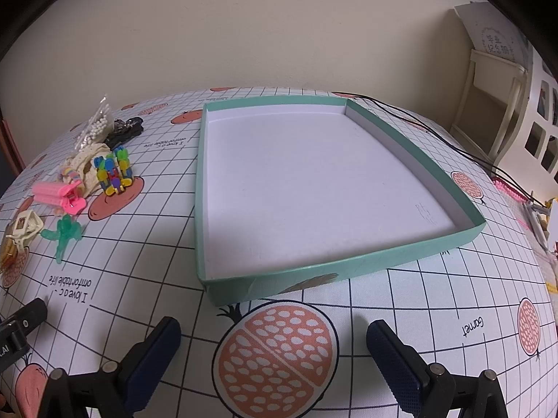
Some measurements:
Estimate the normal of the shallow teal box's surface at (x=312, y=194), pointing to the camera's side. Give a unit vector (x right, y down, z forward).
(0.03, -0.73, -0.69)

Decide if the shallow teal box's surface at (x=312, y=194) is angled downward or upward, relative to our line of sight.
up

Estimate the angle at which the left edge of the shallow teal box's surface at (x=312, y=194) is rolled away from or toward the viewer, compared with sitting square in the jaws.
0 deg

